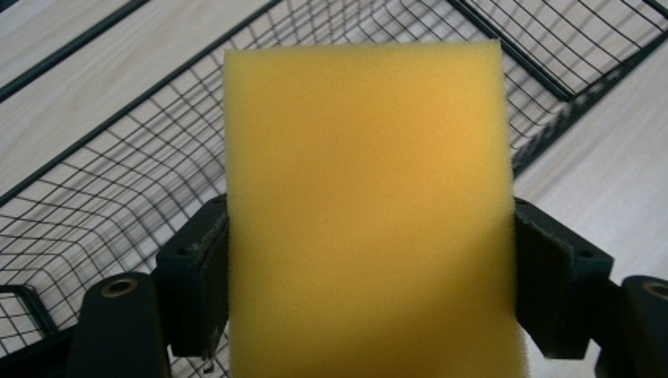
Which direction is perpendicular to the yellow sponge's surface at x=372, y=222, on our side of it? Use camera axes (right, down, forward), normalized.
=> (0.01, -0.03, -1.00)
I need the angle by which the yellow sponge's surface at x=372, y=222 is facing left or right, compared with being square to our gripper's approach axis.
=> 0 degrees
